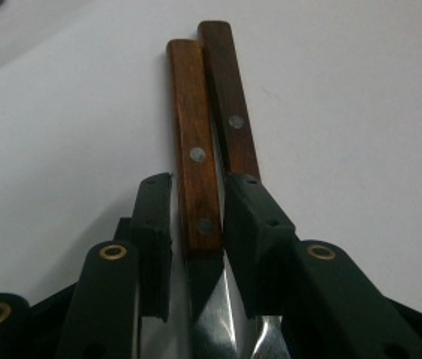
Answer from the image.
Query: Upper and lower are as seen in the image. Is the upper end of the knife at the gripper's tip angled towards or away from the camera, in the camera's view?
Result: away
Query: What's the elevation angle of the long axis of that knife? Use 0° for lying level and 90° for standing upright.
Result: 2°
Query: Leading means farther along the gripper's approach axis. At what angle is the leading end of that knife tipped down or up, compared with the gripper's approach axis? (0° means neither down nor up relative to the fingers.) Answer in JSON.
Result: {"direction": "up", "degrees": 47}
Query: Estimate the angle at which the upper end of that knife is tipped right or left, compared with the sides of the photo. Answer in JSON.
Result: {"direction": "left", "degrees": 5}
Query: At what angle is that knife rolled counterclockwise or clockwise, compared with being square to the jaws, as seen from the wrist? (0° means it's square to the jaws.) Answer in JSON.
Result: {"direction": "counterclockwise", "degrees": 3}
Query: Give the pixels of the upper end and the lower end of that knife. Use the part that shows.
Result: (186, 39) and (211, 358)
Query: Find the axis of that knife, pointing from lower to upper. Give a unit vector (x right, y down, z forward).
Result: [-0.09, -0.91, 0.40]
